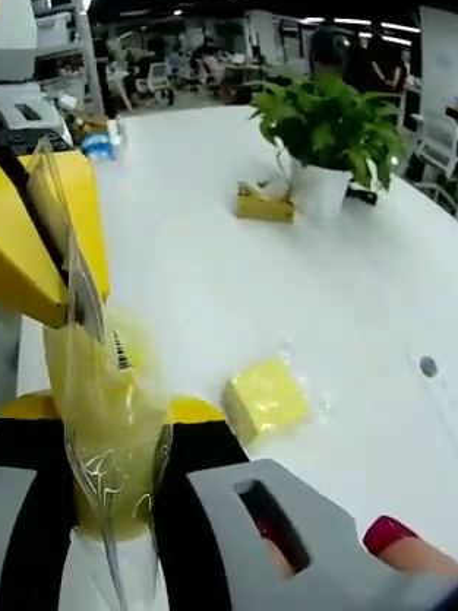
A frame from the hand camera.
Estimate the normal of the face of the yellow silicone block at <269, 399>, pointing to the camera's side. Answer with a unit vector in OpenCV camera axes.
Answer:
[0.12, -0.69, -0.71]
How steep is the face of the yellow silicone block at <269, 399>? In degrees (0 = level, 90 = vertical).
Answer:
2 deg
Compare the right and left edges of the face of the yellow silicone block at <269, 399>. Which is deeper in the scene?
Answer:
right
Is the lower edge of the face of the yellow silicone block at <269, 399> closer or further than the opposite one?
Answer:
closer
